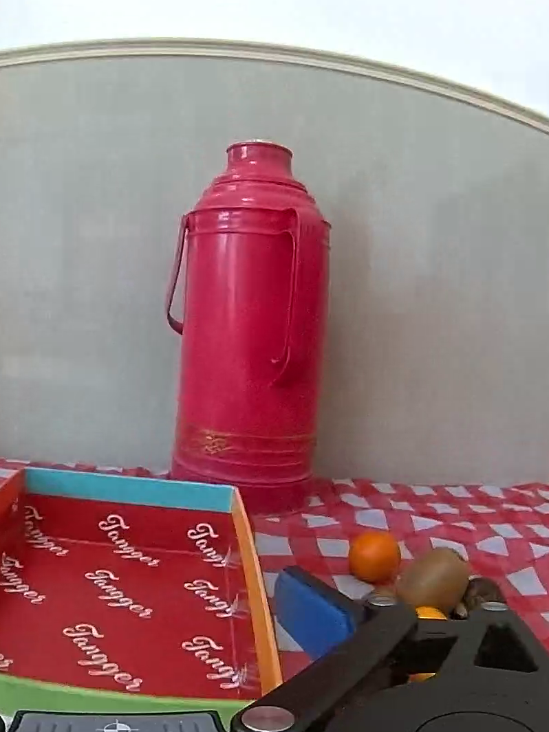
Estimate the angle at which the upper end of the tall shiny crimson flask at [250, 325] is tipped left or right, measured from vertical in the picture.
Right by 2 degrees
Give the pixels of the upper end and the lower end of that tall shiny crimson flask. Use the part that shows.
[252, 141] and [237, 511]
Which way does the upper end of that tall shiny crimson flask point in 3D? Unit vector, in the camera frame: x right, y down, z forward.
x=0.07, y=-0.99, z=-0.10
